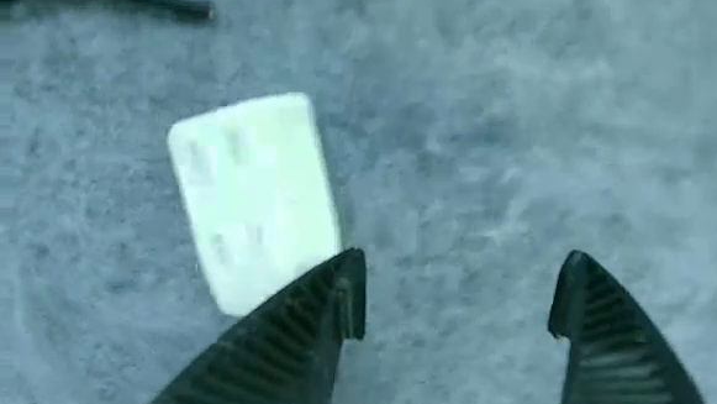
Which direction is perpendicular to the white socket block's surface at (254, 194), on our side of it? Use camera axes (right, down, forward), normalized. [-0.19, 0.26, -0.95]
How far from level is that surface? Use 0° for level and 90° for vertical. 1°
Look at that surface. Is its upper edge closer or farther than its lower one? Closer
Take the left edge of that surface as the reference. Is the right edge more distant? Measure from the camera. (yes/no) No
